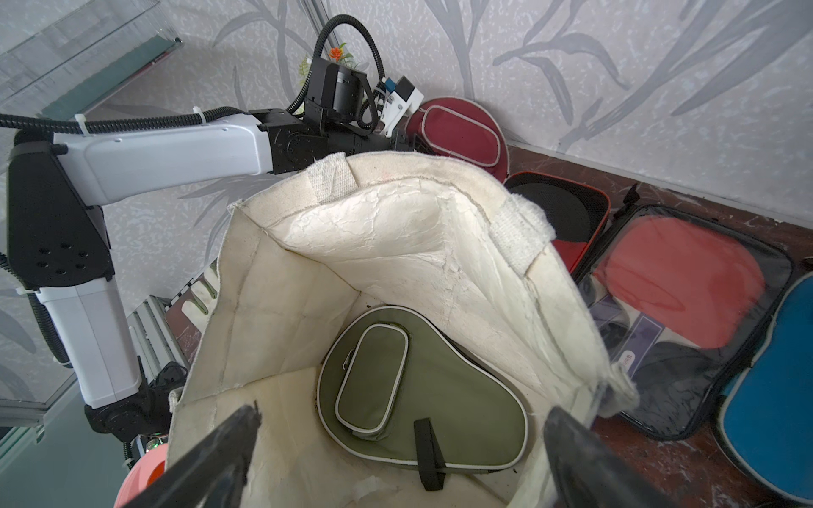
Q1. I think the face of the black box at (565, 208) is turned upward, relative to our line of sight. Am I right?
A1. yes

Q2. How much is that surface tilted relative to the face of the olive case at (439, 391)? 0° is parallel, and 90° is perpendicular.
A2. 5°

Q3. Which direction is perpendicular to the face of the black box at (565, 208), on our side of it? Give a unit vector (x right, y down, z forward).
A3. [-0.24, -0.48, -0.84]

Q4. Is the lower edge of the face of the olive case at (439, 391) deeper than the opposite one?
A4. no

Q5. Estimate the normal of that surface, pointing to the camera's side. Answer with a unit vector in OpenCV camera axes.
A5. [-0.20, -0.54, -0.82]

